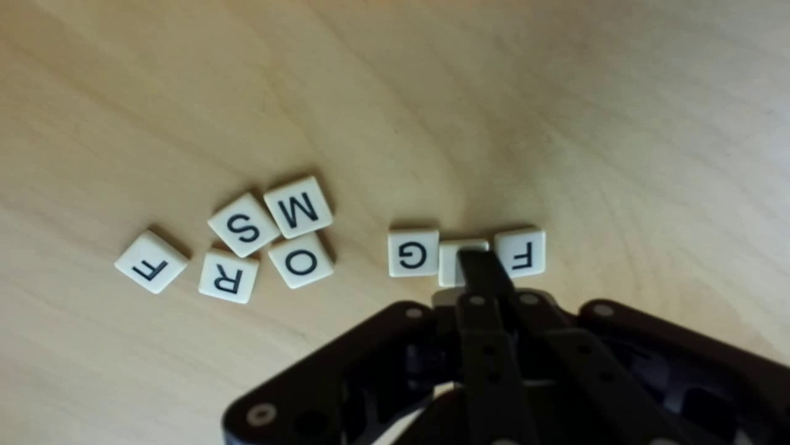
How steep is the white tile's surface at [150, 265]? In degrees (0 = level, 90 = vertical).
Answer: 1°
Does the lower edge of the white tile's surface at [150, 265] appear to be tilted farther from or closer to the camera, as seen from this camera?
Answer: Farther from the camera
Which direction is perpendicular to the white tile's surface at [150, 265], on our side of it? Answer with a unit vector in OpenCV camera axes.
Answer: x=0.07, y=0.43, z=-0.90
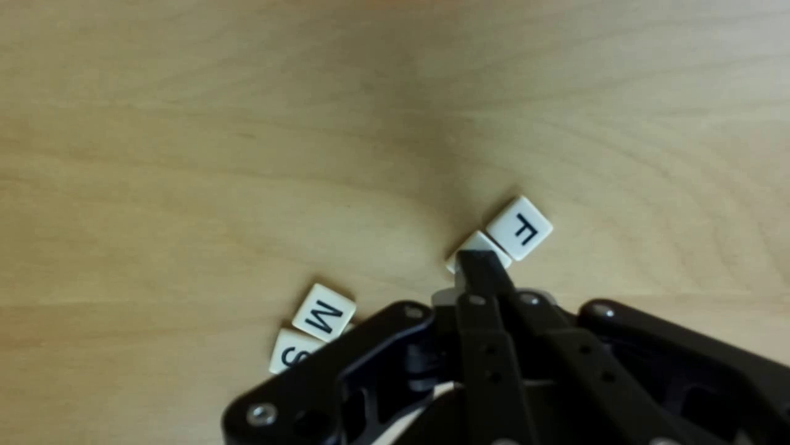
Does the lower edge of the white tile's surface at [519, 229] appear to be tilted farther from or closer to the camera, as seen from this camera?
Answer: Farther from the camera
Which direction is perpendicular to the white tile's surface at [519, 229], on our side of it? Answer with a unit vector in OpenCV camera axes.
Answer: x=0.00, y=0.28, z=-0.96
